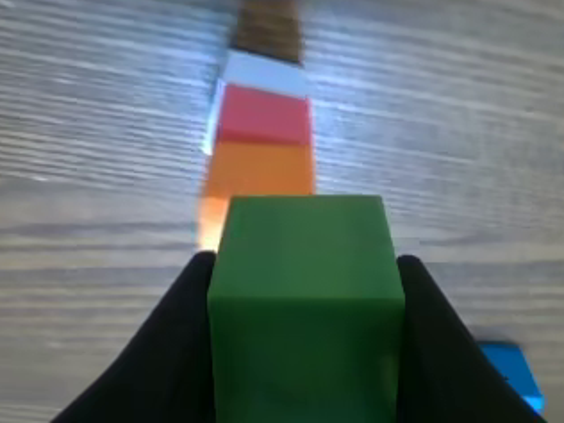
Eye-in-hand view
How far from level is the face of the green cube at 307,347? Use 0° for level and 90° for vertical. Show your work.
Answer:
Normal (right, down, forward): [-0.05, 0.36, -0.93]
Up: [0.02, 0.56, -0.83]
Result: 14 degrees
